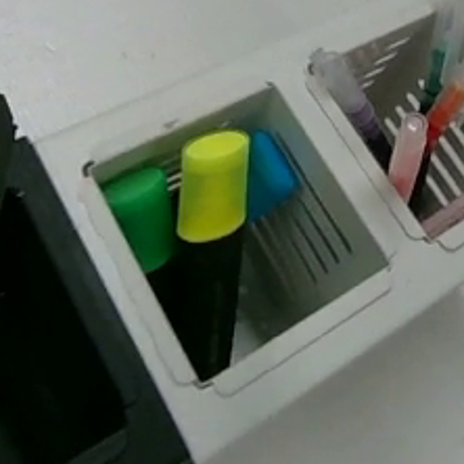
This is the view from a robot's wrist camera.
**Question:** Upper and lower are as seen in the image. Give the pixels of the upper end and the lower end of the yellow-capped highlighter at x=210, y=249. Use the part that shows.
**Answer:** x=218, y=129 and x=202, y=379

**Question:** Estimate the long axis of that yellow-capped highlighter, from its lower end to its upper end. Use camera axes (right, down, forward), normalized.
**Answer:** x=0.06, y=-0.81, z=-0.59

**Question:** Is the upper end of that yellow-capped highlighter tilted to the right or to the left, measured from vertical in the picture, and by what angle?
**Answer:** Right by 4 degrees

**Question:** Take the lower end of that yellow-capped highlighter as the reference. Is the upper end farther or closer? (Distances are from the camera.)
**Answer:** Closer

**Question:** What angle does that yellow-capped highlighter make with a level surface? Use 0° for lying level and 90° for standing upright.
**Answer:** 55 degrees

